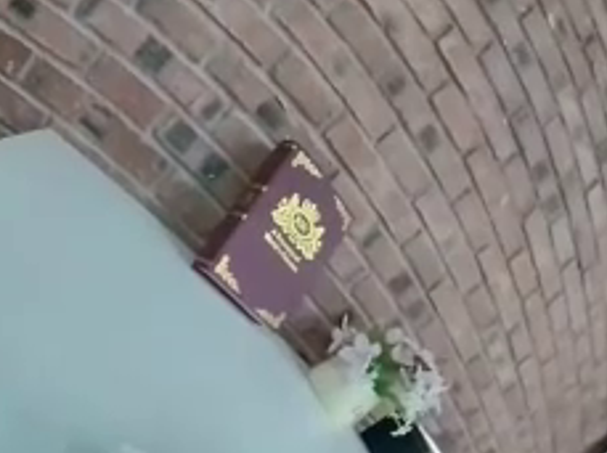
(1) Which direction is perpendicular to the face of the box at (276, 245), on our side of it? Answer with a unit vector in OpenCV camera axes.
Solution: [0.65, 0.03, -0.76]
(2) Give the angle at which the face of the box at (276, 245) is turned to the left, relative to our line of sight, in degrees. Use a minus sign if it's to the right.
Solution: -37
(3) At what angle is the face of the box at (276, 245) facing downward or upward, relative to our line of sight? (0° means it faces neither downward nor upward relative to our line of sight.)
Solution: 5 degrees downward
